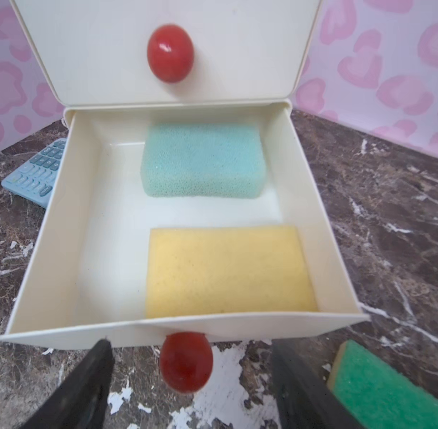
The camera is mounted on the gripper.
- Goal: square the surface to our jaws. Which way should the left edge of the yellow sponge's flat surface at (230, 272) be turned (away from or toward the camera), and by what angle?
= Turn it 2° away from the camera.
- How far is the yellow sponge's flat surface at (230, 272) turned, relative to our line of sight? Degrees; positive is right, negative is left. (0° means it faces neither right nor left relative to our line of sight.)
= 11
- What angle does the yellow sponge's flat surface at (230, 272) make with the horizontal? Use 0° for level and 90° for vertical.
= 8°.
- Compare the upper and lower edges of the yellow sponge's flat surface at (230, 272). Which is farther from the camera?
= Upper.
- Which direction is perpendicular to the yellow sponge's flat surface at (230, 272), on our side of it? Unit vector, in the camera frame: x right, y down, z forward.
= (0.13, -0.53, -0.84)
